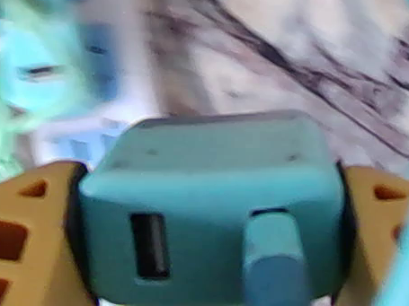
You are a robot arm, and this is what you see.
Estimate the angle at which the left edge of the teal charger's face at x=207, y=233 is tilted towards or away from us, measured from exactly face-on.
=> 1 deg away
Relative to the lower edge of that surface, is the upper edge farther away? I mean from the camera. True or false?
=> false
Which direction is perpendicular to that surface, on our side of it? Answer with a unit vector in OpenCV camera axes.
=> (-0.02, 0.36, -0.93)
